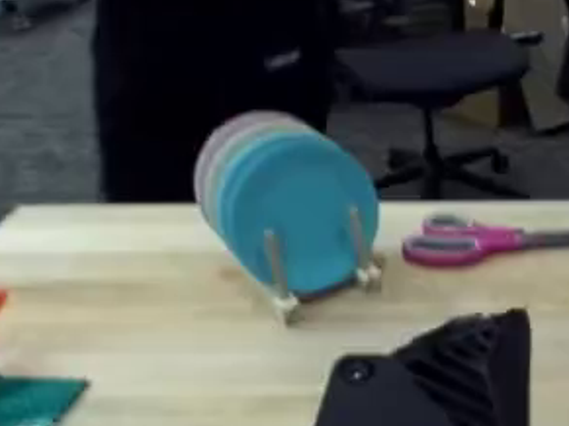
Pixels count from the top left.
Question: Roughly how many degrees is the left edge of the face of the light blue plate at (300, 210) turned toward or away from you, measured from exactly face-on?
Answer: Toward me by 21°.

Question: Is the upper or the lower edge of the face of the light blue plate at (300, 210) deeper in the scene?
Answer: The lower edge.

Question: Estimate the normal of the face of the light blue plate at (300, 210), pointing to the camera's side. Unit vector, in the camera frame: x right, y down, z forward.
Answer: (0.34, 0.21, -0.92)

